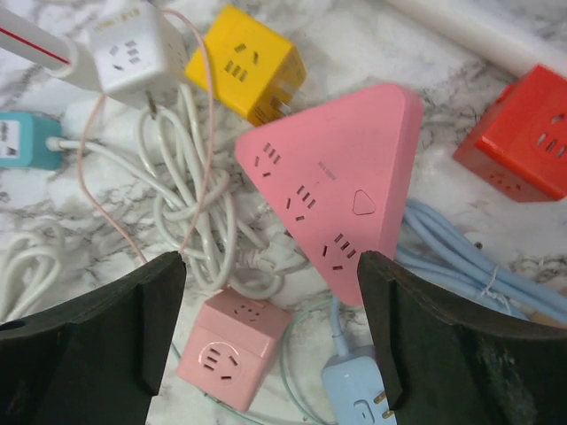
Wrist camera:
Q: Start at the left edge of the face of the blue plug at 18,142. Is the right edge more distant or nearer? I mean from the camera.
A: nearer
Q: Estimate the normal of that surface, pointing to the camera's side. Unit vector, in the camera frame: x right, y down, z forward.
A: x=-0.20, y=0.02, z=-0.98
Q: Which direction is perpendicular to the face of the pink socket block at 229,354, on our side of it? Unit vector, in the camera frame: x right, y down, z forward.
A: x=-0.21, y=0.01, z=-0.98
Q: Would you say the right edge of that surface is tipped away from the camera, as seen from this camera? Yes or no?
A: no
